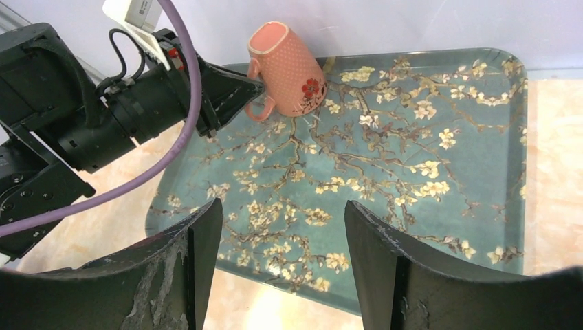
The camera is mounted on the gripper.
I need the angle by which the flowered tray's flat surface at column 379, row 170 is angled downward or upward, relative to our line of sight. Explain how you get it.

Normal (right, down, forward): (-0.39, -0.39, -0.84)
Result: 22 deg up

